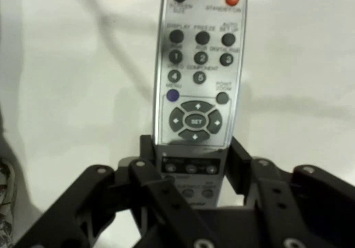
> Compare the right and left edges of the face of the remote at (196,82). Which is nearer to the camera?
Left.
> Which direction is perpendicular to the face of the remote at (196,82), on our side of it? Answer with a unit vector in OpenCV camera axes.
(0.14, 0.16, -0.98)
